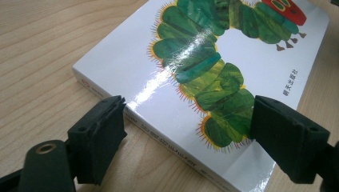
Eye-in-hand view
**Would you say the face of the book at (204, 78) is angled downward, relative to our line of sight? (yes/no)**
no

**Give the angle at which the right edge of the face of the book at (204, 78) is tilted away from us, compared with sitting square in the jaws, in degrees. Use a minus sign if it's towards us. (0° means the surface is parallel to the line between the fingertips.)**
12

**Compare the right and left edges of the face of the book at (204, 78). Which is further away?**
the right edge

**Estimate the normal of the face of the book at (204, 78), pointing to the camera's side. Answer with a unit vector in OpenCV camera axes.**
[0.21, -0.40, -0.89]

